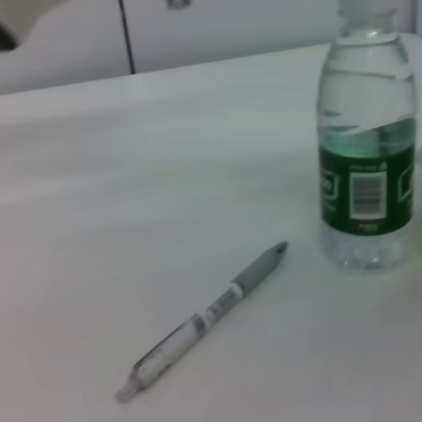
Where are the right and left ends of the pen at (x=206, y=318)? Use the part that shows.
(x=288, y=244) and (x=116, y=400)
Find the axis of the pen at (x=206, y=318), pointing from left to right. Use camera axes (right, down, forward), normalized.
[0.63, -0.46, 0.62]
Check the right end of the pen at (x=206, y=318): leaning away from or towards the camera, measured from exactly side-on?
Away
